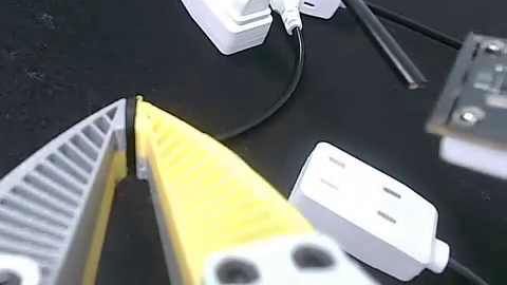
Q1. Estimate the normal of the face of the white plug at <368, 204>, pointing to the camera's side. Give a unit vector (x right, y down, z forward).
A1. x=0.25, y=-0.61, z=-0.75

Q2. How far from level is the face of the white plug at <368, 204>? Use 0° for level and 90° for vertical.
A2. 7°

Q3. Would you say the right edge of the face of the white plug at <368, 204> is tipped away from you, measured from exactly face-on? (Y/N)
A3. Y

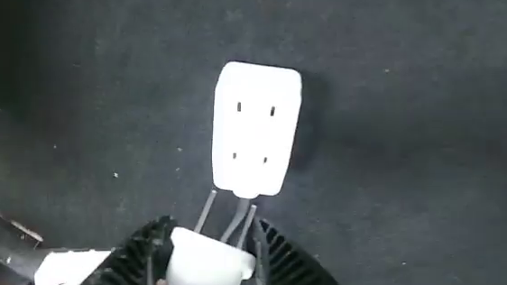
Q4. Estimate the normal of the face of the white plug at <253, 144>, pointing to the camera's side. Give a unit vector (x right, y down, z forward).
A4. x=-0.10, y=0.52, z=-0.85

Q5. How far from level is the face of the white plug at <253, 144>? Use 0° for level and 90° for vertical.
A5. 4°

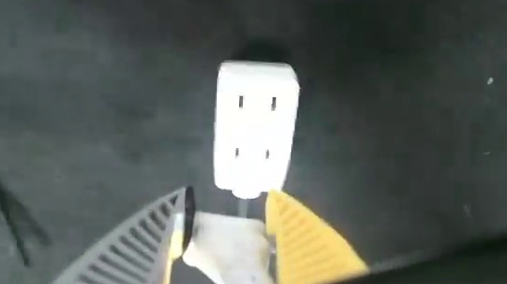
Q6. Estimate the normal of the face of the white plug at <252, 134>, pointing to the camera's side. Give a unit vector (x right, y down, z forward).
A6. x=0.02, y=0.42, z=-0.91

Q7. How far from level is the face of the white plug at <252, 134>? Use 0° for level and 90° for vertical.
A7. 2°

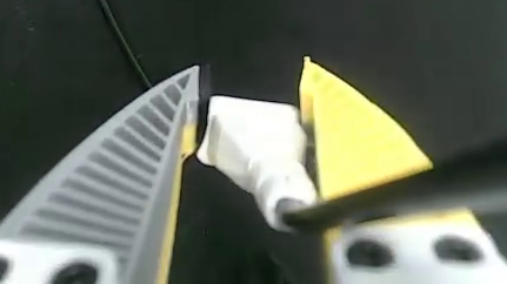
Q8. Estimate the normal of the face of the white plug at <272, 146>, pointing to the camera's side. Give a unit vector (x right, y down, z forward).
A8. x=0.13, y=-0.82, z=-0.55

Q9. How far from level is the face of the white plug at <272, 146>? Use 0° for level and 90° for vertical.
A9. 66°

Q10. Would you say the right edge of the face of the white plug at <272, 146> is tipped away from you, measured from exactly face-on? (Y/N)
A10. Y

